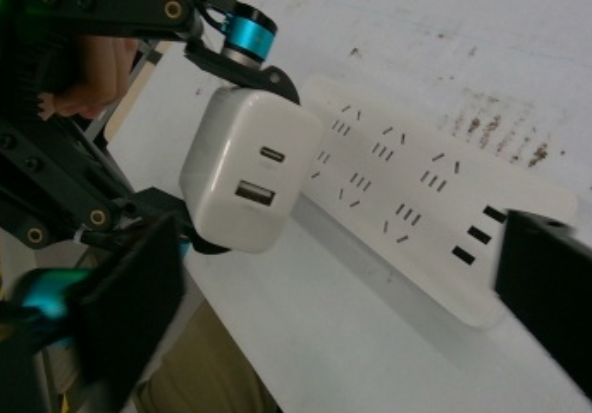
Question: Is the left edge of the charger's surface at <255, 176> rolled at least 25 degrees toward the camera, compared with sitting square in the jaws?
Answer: no

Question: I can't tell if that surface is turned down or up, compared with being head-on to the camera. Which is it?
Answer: down

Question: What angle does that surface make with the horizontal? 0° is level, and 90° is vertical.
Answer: 60 degrees

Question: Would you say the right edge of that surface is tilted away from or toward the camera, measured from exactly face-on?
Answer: away

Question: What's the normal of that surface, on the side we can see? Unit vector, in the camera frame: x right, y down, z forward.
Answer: x=0.24, y=0.28, z=-0.93

